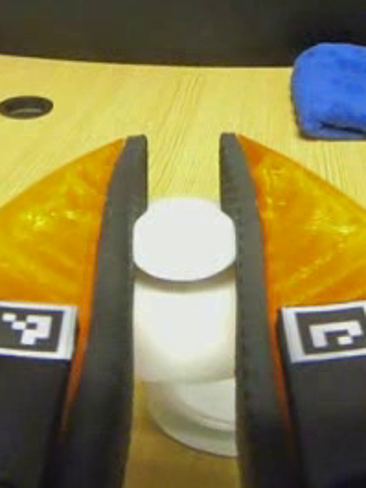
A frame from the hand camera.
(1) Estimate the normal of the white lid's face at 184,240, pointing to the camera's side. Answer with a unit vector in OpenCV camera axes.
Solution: (-0.03, -0.62, -0.78)
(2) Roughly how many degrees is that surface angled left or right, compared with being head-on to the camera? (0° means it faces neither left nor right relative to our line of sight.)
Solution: Left by 2 degrees.
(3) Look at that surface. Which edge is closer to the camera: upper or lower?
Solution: Lower.
